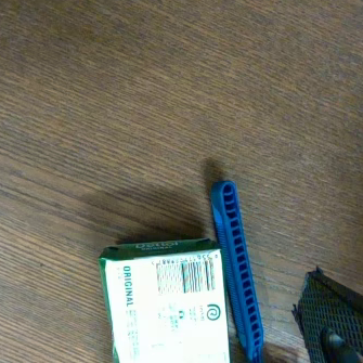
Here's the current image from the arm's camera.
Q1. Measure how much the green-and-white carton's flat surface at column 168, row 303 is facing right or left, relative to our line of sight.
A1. right by 7 degrees

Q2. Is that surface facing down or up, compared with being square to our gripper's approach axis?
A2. up

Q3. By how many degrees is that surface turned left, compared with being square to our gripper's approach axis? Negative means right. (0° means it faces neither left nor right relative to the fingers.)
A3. -1

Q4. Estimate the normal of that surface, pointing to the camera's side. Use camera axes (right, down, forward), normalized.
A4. [0.15, 0.03, -0.99]

